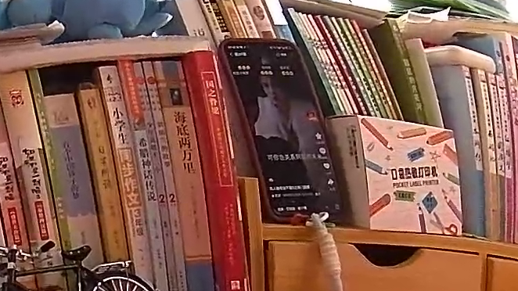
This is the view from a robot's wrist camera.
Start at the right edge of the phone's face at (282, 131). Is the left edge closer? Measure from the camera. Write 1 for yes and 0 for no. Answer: 1
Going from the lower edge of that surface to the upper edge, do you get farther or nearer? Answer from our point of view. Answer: farther
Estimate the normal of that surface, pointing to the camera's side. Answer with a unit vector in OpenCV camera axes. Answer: [0.34, -0.29, -0.90]
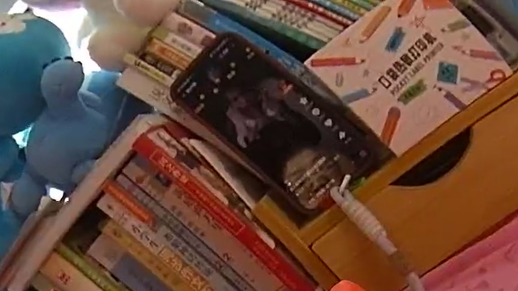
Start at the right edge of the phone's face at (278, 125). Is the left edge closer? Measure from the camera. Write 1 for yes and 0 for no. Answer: 0
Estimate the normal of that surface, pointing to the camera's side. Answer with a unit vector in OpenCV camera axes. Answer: [-0.27, -0.13, -0.95]
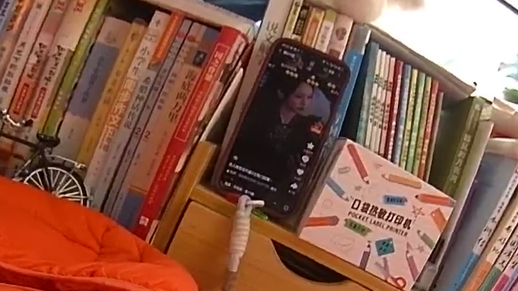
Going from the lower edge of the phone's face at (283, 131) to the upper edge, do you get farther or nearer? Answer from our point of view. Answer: farther
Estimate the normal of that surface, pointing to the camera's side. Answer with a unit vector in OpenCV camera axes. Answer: [0.10, -0.21, -0.97]
